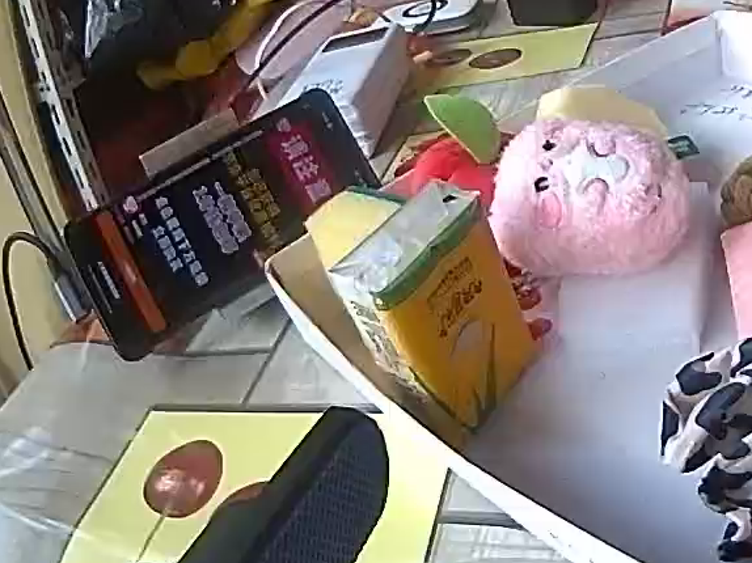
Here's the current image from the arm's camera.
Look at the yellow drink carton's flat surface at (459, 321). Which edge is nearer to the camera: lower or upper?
Upper
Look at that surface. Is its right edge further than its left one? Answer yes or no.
Yes
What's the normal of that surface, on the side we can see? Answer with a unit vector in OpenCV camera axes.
x=0.67, y=0.17, z=-0.72
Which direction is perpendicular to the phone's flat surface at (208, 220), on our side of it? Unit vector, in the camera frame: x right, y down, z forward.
x=0.18, y=-0.17, z=-0.97
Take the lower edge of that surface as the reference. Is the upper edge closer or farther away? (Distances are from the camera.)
Farther away
